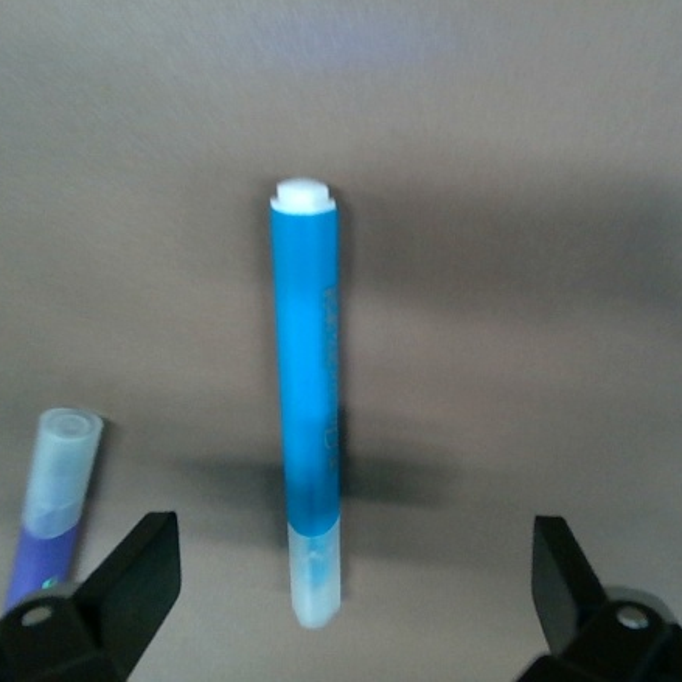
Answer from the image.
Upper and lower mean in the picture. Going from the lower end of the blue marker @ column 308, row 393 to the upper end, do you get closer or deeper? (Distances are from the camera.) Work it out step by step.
Ends: upper column 300, row 179; lower column 317, row 627
Axis, lower to upper (right, down, forward): x=-0.02, y=-0.91, z=-0.41
Result: Closer

